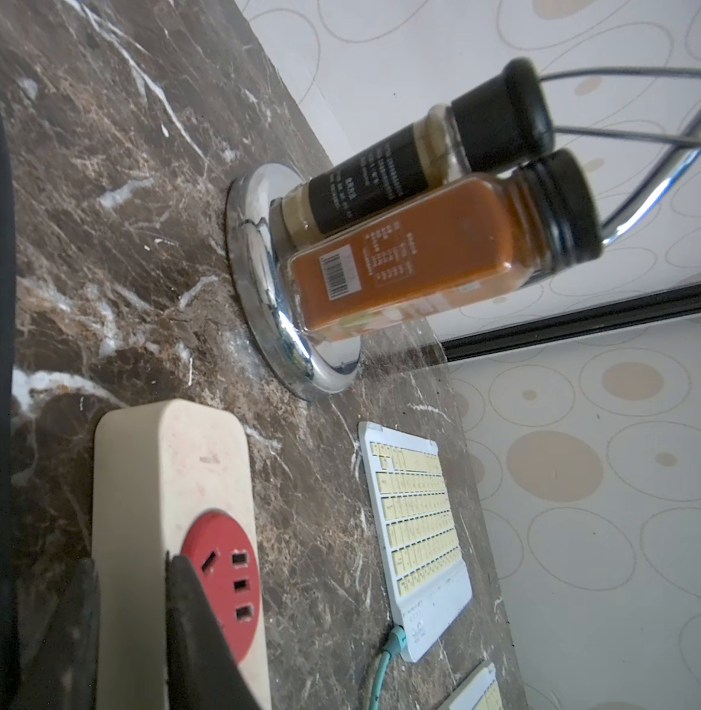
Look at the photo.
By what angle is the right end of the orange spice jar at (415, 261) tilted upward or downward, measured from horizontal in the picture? 20° upward.
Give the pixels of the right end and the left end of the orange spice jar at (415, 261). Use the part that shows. (592, 198) and (293, 304)
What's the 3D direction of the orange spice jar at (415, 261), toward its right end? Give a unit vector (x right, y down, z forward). x=0.94, y=-0.25, z=-0.21
